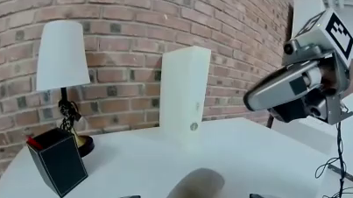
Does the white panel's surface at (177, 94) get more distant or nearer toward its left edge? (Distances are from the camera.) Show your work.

Normal (right, down, forward): x=-0.89, y=0.01, z=-0.46
Result: more distant

